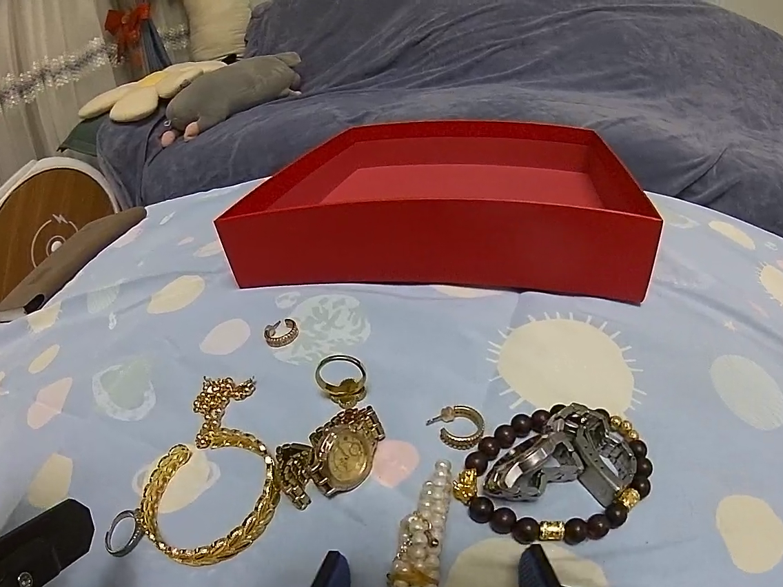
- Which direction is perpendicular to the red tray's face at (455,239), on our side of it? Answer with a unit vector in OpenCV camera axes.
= (-0.24, 0.56, -0.79)
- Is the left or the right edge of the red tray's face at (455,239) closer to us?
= Right.
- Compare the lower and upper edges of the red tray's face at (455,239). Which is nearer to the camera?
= Upper.
